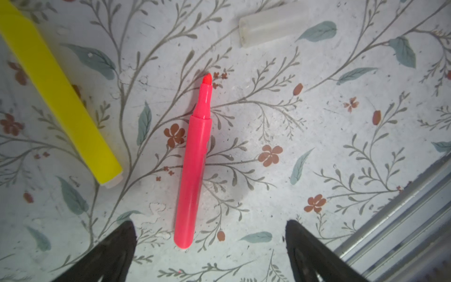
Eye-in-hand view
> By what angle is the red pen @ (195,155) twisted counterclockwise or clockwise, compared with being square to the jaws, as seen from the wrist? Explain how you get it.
Ends: upper (208,73); lower (180,248)
Axis, lower to upper (right, down, forward): [0.20, -0.96, -0.21]
Fingers: [-0.09, -0.46, 0.89]
Result: 11° clockwise
